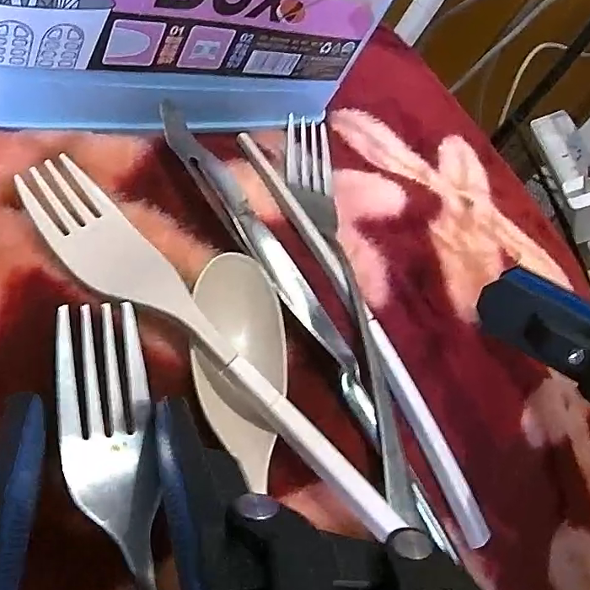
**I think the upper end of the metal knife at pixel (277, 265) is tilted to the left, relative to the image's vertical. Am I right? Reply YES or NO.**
YES

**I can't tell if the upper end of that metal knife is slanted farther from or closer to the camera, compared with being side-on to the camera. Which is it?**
Farther

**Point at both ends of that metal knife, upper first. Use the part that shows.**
(154, 107) and (386, 430)

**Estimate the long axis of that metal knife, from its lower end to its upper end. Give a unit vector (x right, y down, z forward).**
(-0.58, -0.80, 0.15)

